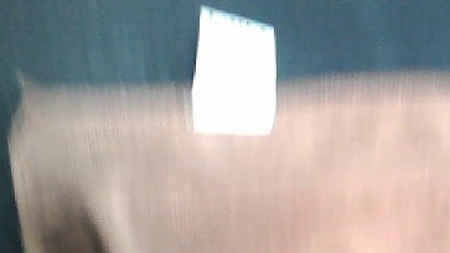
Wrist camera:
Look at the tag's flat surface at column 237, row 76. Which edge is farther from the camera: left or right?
The right edge
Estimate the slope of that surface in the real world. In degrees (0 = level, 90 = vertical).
1°
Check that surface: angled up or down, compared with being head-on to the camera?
Up
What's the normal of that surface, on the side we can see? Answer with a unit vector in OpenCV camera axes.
(0.35, -0.45, -0.82)
